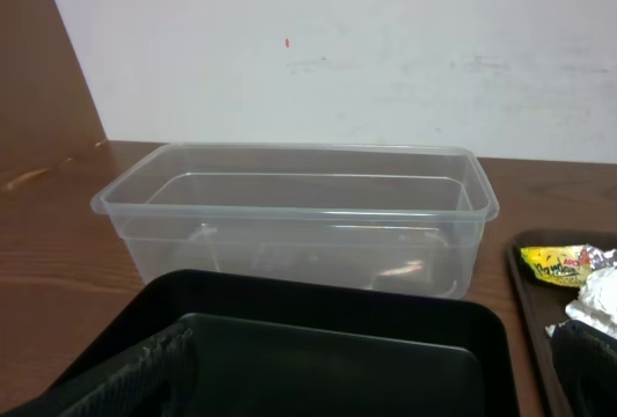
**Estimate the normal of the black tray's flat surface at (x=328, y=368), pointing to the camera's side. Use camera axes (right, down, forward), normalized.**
(-0.08, -0.85, -0.52)

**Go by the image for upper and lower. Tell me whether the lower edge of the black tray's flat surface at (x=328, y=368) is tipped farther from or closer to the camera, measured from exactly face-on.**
closer

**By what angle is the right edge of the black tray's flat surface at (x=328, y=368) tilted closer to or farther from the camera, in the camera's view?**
5 degrees closer

